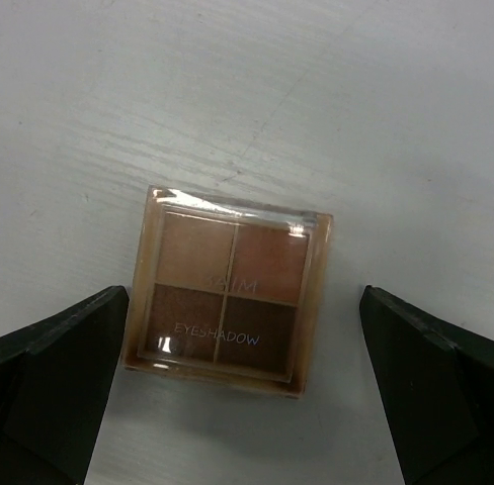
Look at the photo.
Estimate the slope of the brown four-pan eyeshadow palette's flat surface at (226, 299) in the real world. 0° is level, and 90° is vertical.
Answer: 1°
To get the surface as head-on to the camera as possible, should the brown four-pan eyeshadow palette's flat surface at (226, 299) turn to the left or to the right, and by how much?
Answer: turn it right by 3°
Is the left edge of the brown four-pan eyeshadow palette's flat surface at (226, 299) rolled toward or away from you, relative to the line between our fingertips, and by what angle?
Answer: toward by 1°
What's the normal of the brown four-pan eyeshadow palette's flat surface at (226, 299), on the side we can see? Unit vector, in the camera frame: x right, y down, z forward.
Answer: x=0.01, y=-0.02, z=-1.00
